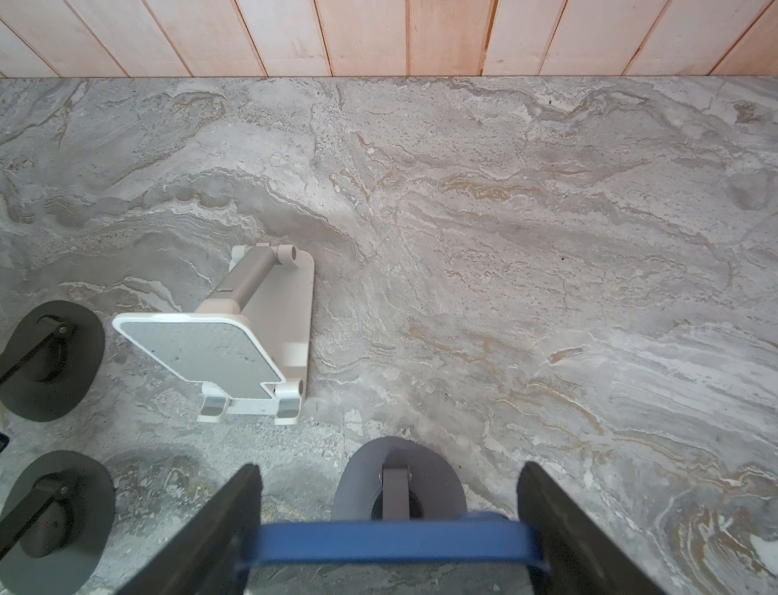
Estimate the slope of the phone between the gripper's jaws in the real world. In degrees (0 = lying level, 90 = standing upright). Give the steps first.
Ends: right (540,541); left (247,544)
Axis, left to right (right, down, forward): x=1.00, y=-0.03, z=-0.03
Up: x=-0.08, y=-0.24, z=-0.97
Result: 2 degrees
